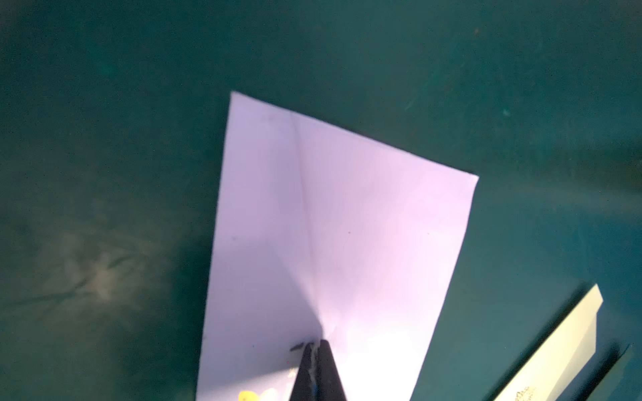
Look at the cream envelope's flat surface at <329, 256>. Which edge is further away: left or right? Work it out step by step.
Normal (right, down, forward): [0.37, 0.21, -0.91]
Result: the right edge
